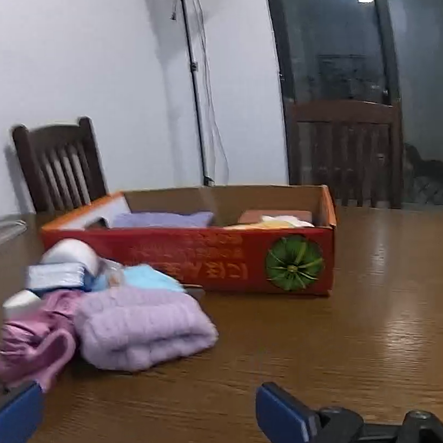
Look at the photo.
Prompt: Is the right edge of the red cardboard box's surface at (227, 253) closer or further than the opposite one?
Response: Closer

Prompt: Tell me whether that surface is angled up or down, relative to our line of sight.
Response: Down

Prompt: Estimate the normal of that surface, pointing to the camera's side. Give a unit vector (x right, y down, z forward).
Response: (-0.23, 0.29, -0.93)

